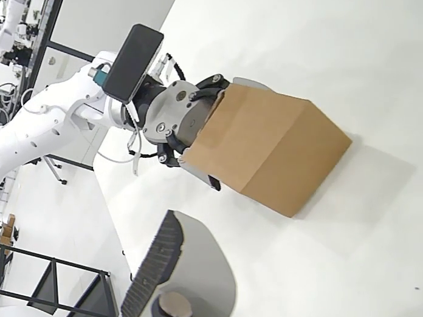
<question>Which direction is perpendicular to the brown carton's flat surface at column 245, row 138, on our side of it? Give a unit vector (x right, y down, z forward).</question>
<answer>x=-0.57, y=-0.36, z=-0.74</answer>
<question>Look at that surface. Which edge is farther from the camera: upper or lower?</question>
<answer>the upper edge</answer>
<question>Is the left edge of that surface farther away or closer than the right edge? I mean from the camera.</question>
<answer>farther away</answer>
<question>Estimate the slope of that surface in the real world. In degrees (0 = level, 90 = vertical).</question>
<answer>11°</answer>
